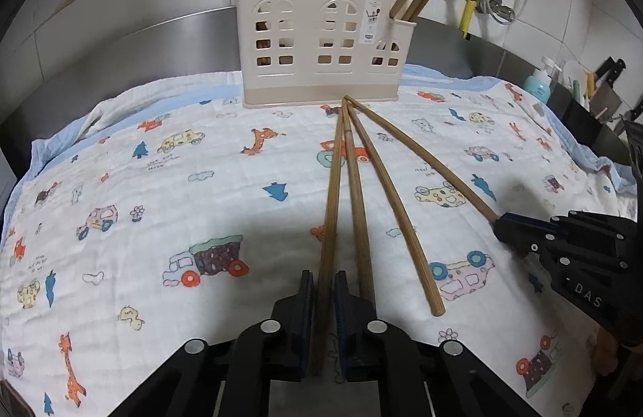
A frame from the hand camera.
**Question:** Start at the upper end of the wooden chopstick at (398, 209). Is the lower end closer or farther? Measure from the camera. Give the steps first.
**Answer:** Ends: lower (439, 315); upper (347, 106)
Axis, upper to lower (right, down, forward): [0.17, 0.77, -0.62]
Result: closer

